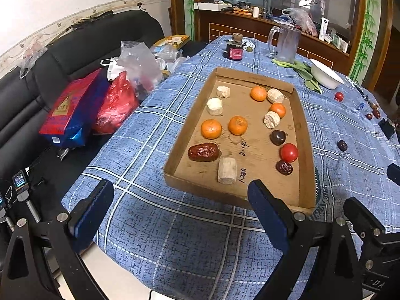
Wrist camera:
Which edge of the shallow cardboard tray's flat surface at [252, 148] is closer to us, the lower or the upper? Lower
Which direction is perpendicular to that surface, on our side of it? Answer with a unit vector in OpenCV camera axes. x=0.04, y=-0.59, z=-0.80
